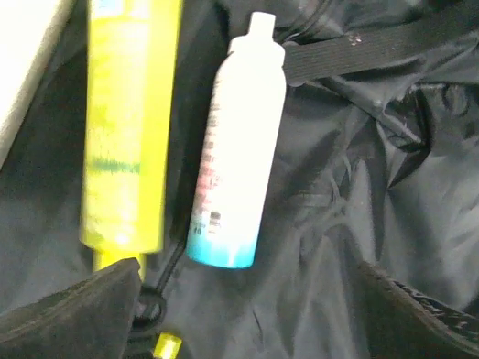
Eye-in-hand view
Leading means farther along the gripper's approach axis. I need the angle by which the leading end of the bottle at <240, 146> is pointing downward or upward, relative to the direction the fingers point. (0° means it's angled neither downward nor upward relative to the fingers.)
up by 41 degrees

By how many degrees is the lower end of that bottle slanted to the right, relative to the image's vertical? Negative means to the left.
-10

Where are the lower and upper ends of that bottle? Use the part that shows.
<220, 267> and <263, 13>

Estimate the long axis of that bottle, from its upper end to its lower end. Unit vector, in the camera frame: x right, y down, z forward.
[-0.17, 0.98, -0.06]

